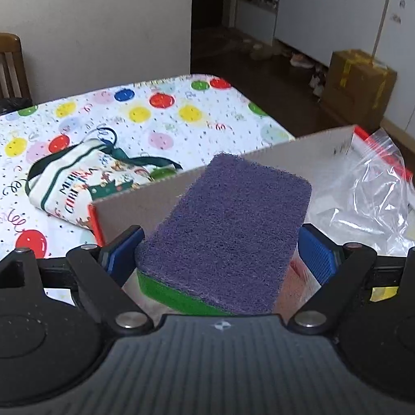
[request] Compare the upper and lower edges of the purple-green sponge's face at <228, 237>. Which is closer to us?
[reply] The lower edge
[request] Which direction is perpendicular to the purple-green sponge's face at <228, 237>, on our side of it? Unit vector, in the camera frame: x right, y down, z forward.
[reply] (0.06, -0.65, -0.76)
